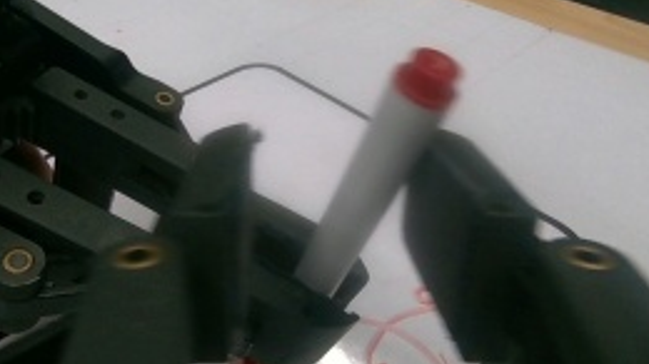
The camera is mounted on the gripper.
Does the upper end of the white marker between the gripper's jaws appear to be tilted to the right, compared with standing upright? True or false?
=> true
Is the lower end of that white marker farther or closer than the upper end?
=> farther
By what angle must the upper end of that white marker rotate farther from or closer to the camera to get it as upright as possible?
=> turn it closer to the camera by 6 degrees
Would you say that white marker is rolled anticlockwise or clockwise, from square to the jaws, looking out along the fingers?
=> clockwise
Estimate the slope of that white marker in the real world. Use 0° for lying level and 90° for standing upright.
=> 71 degrees
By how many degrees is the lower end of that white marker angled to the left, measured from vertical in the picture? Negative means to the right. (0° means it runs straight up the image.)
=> 30
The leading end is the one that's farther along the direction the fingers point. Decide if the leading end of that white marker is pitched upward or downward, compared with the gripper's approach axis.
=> downward
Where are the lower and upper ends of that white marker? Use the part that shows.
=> (311, 288) and (444, 54)
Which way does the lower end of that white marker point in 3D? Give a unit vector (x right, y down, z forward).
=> [-0.36, 0.73, 0.58]
